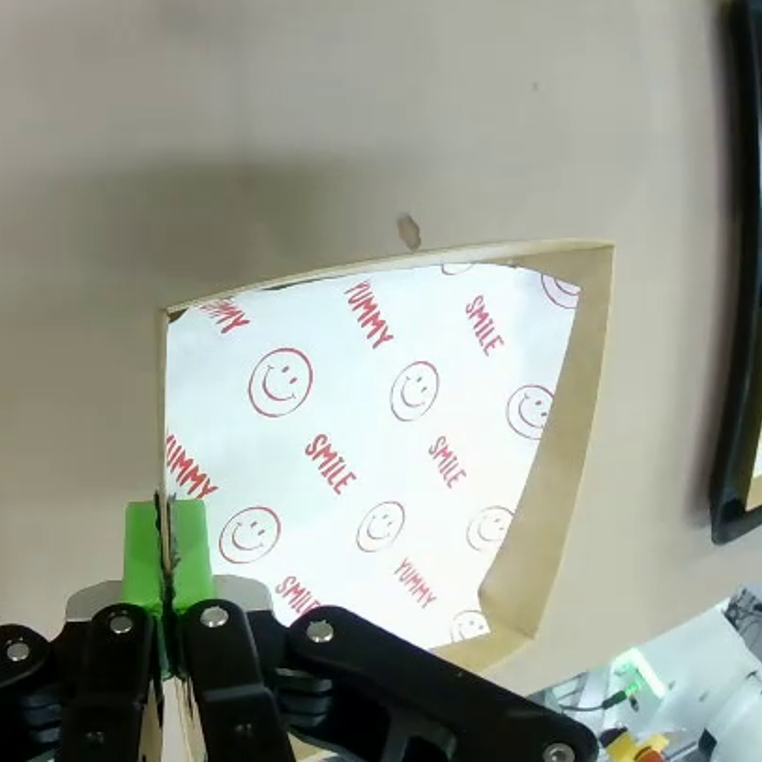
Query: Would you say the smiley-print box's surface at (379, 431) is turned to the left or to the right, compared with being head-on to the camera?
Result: to the right
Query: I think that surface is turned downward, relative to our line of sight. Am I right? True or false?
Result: true
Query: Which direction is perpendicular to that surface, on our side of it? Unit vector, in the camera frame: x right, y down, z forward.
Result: x=0.50, y=0.34, z=-0.80
